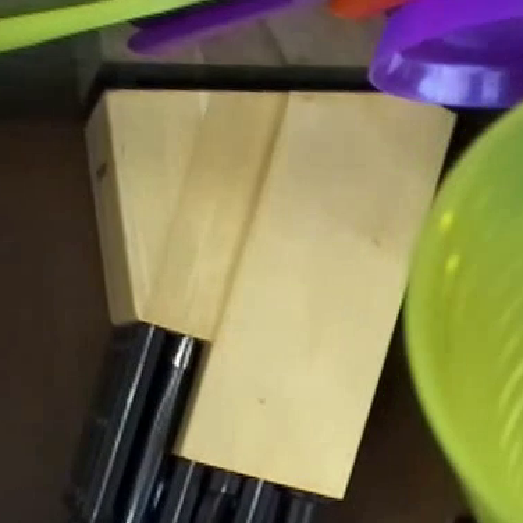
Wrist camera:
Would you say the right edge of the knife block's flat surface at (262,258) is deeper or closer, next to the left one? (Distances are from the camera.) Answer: deeper
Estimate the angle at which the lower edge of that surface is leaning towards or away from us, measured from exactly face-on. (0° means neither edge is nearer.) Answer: towards by 5°
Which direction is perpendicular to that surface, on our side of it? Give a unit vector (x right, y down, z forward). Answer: x=0.20, y=-0.08, z=-0.98
